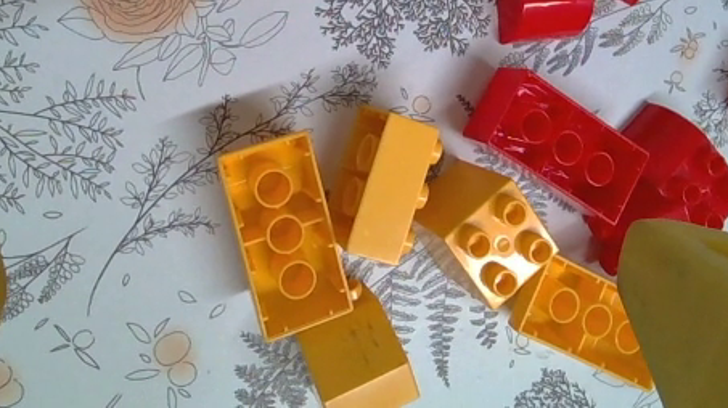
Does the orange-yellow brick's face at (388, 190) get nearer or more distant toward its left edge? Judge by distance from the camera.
Nearer

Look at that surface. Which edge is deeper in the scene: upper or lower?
Lower

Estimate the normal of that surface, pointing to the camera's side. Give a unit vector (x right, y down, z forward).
[0.31, 0.24, -0.92]

